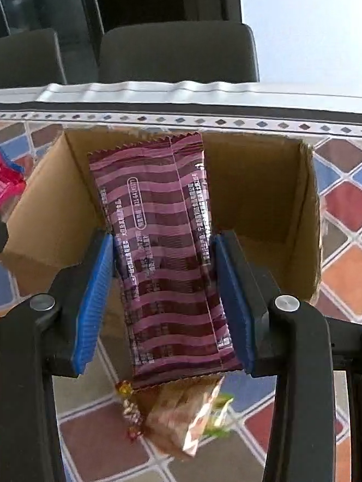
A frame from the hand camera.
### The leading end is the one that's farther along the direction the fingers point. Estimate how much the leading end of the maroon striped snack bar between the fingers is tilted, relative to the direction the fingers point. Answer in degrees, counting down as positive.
-54

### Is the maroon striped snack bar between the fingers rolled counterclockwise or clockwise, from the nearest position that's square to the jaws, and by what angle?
10 degrees counterclockwise

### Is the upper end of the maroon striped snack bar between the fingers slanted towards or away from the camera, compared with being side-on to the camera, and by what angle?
2 degrees away

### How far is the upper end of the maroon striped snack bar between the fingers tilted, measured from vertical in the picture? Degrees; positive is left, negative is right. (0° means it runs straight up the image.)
8

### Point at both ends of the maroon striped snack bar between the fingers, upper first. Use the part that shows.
(x=147, y=139) and (x=182, y=382)

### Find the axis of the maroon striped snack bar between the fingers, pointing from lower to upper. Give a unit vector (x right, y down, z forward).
[-0.15, -0.98, 0.09]

